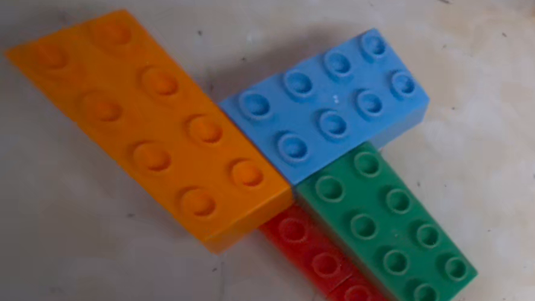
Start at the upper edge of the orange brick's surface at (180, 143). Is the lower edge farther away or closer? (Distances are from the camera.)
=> Closer.
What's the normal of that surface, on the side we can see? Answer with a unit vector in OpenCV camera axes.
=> [-0.11, -0.36, -0.93]
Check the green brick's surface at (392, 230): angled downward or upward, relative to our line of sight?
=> Up.
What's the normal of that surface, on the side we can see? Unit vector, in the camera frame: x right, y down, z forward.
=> [-0.07, -0.36, -0.93]
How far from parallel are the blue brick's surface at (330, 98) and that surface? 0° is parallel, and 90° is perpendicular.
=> 3°.
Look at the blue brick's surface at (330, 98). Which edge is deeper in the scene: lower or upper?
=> Upper.
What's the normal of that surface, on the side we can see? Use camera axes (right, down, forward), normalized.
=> [-0.05, -0.40, -0.91]
